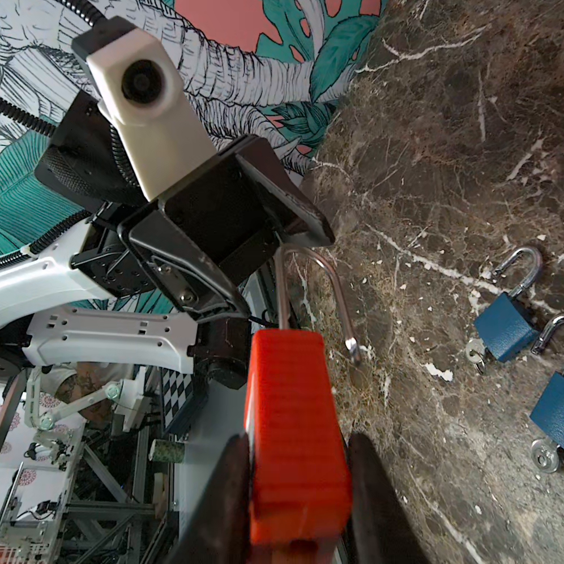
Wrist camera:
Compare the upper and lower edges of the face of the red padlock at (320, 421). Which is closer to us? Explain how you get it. Normal (right, down, forward): (0.07, -0.81, -0.58)
Result: lower
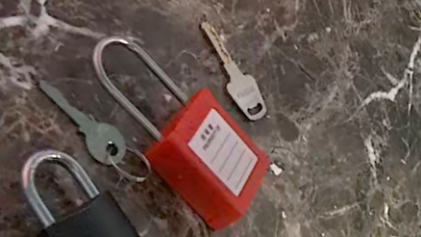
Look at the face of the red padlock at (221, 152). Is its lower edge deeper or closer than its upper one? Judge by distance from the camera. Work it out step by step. Normal (right, down, forward): (0.62, -0.43, -0.66)
Result: closer
